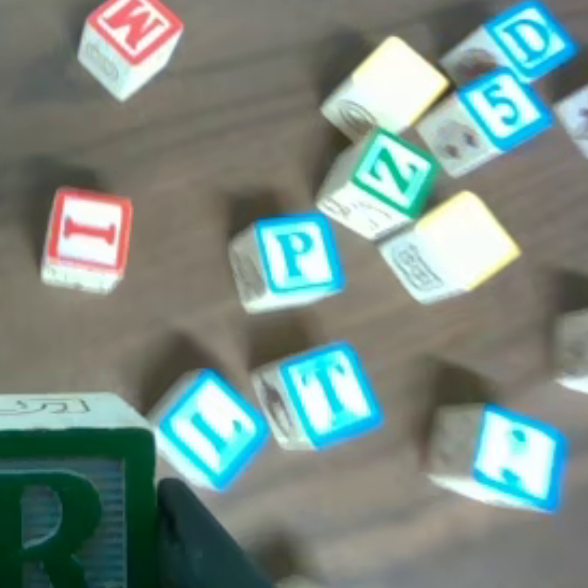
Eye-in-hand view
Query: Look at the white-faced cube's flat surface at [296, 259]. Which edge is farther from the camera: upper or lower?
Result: Upper.
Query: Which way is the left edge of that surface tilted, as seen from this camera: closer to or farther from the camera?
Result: Closer.
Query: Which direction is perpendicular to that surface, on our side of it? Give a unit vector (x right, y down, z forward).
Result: [0.39, -0.20, -0.90]
